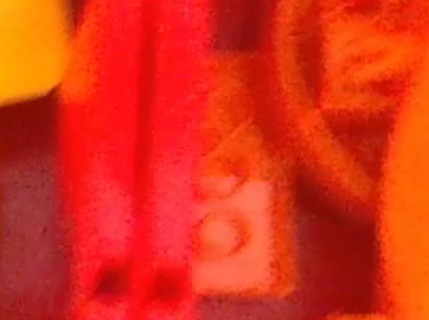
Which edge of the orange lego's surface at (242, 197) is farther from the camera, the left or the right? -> Right
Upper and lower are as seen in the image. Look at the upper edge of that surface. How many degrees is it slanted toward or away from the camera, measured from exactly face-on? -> Away by 5 degrees
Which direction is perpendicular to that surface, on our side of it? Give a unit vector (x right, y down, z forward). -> (0.26, -0.13, -0.96)
